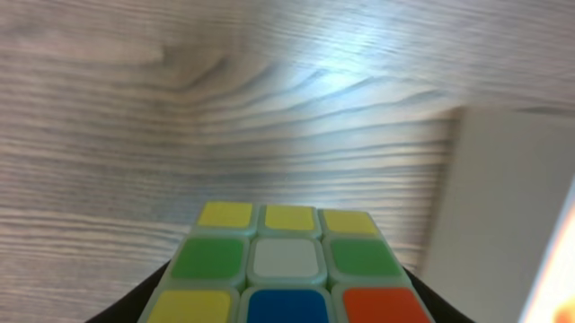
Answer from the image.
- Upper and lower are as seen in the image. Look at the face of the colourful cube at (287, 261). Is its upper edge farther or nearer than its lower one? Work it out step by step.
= Normal (right, down, forward): (0.06, -0.90, -0.43)
Result: farther
